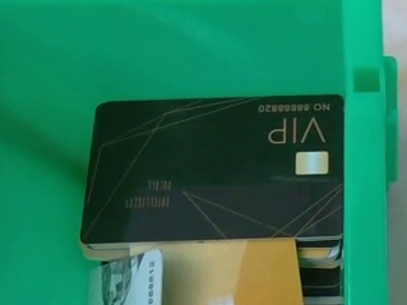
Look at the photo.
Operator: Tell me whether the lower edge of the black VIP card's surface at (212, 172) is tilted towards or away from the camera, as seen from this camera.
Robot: towards the camera
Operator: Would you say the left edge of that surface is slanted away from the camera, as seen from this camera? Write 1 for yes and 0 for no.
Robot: 1
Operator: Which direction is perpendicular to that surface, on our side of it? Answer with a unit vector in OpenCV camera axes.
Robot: (-0.31, -0.41, -0.85)
